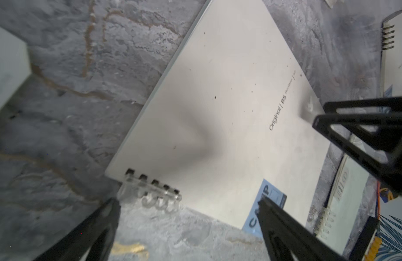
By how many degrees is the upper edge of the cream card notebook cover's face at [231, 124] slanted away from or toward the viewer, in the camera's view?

toward the viewer by 8 degrees

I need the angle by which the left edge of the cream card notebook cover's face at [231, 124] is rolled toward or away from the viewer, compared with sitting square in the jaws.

toward the viewer by 26 degrees

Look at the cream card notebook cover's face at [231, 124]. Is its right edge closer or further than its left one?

further

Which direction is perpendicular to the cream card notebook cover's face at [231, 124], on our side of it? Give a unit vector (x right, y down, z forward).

[0.51, 0.14, -0.85]

